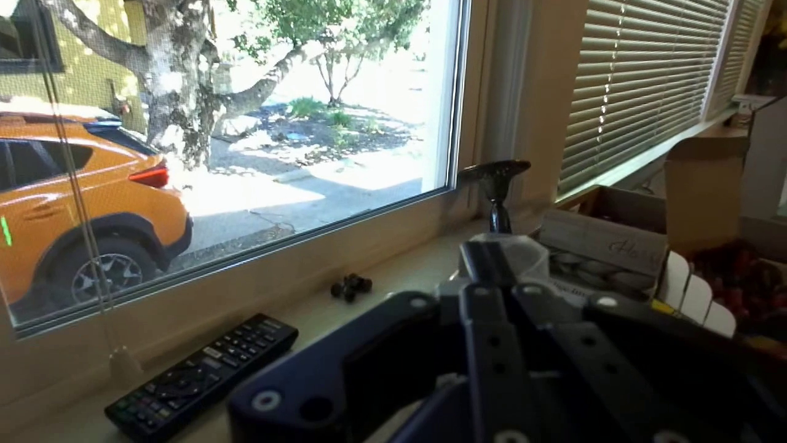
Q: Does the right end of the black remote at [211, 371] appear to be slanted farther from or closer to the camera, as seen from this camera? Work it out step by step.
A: Ends: right [290, 318]; left [117, 435]
Axis, left to right (right, down, forward): x=0.54, y=-0.32, z=0.78
Result: Farther from the camera
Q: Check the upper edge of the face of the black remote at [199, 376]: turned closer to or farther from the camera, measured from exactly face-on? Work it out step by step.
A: Normal (right, down, forward): x=0.04, y=-0.92, z=-0.40
Result: Farther from the camera
